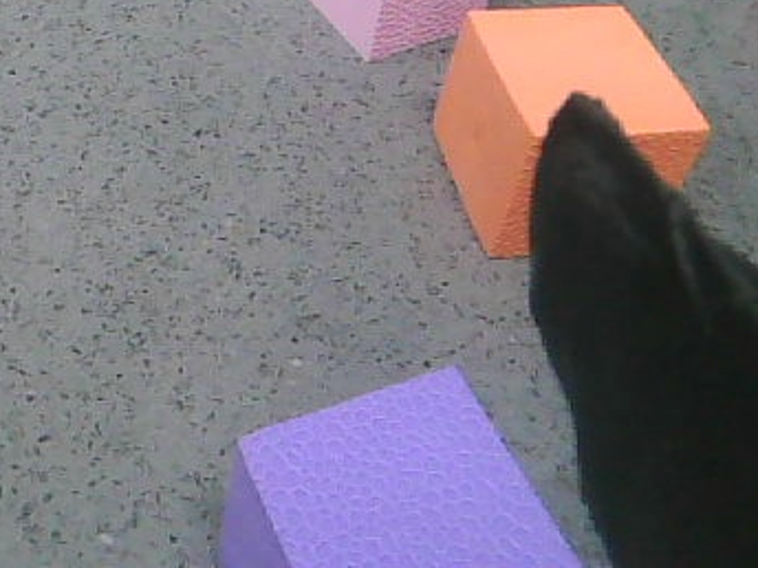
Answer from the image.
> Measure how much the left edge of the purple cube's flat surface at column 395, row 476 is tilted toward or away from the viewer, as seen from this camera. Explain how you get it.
Normal (right, down, forward): (0.18, -0.60, -0.78)
Result: 12 degrees toward
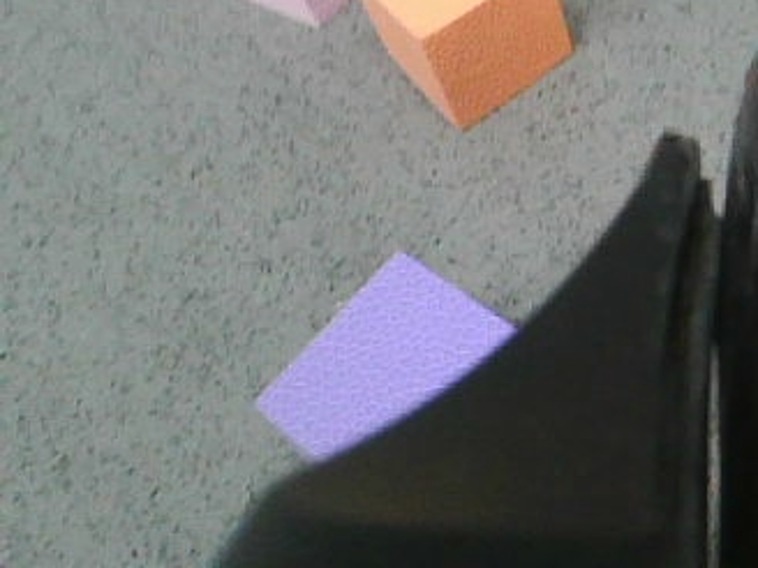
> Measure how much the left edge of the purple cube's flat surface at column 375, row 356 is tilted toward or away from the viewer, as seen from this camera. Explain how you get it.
Normal (right, down, forward): (-0.34, -0.48, -0.81)
Result: 23 degrees away
